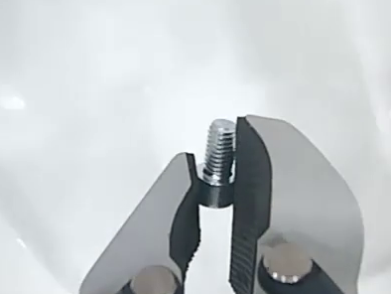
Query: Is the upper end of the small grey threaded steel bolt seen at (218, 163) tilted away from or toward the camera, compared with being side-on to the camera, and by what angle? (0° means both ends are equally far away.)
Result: 10° away from the camera.
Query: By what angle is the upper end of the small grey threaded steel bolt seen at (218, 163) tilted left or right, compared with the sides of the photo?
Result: 5° right.
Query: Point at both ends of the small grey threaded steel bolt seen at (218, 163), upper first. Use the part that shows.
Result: (222, 118) and (214, 208)
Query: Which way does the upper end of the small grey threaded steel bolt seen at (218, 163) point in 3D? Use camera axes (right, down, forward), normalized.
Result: (0.09, -0.97, 0.20)
